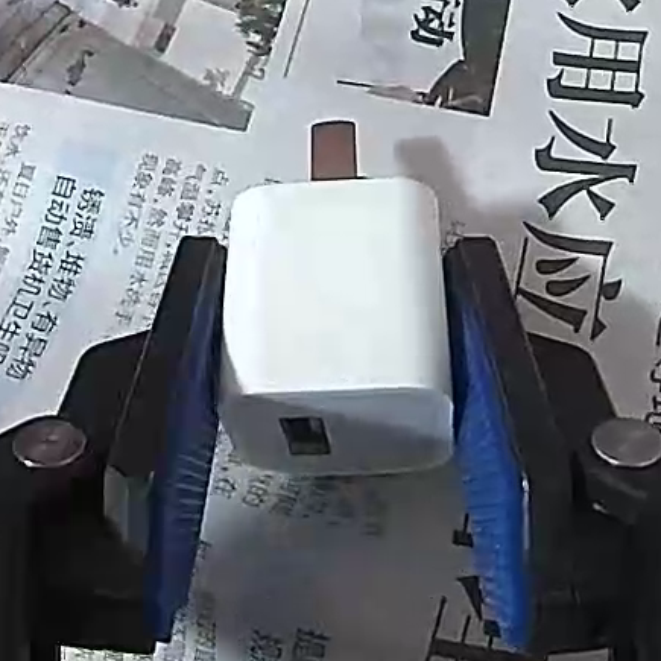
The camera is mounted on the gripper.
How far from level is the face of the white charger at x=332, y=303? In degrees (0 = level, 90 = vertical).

12 degrees

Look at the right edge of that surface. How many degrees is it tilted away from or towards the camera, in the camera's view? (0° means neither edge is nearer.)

towards by 7 degrees

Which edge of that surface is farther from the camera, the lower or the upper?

upper

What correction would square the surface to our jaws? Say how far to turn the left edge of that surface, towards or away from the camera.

turn it towards the camera by 6 degrees

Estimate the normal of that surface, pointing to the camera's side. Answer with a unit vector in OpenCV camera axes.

[-0.11, -0.43, -0.90]

